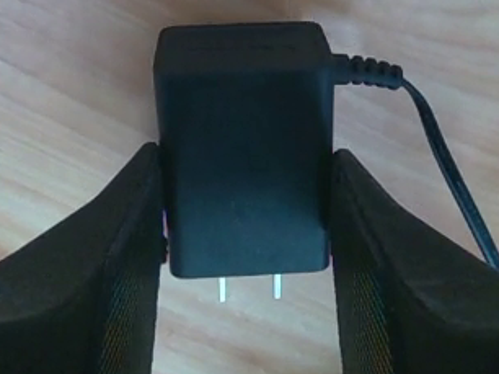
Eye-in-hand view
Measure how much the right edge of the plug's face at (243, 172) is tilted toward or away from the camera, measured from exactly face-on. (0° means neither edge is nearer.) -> Away by 1 deg.
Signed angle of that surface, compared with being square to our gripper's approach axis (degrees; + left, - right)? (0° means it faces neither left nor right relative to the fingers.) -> -3
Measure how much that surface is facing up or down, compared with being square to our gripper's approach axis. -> Up by 28 deg.
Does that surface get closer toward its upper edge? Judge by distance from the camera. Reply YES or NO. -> YES
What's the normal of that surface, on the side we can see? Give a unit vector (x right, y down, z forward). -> x=0.02, y=0.52, z=-0.85
